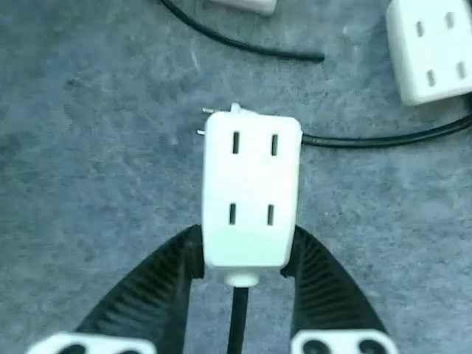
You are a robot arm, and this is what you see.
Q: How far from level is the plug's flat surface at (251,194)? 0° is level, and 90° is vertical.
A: 19°
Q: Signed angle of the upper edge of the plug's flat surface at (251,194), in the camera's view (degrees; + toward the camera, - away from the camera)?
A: 7
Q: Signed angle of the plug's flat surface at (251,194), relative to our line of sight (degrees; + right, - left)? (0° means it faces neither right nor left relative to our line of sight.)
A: 8
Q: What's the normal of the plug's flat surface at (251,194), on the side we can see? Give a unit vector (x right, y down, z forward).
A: [0.09, 0.07, -0.99]
